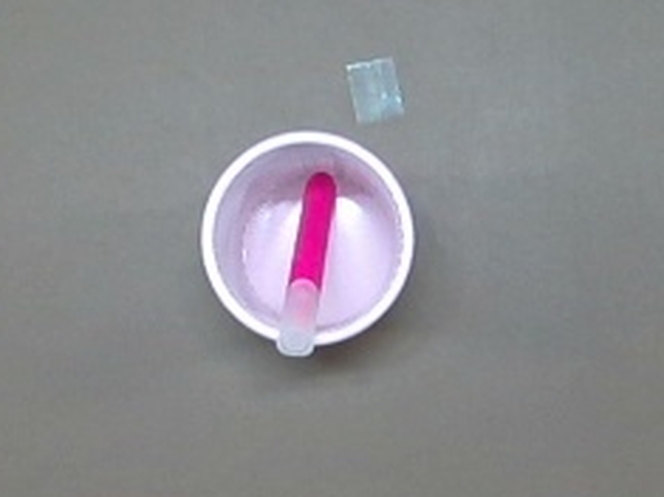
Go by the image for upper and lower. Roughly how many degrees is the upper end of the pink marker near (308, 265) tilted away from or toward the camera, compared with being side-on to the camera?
46 degrees away from the camera
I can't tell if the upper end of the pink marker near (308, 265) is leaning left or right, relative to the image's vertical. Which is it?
Right
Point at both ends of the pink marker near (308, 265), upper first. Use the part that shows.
(324, 173) and (292, 355)
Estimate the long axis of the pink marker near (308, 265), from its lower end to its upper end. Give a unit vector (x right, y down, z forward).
(0.11, -0.67, 0.73)
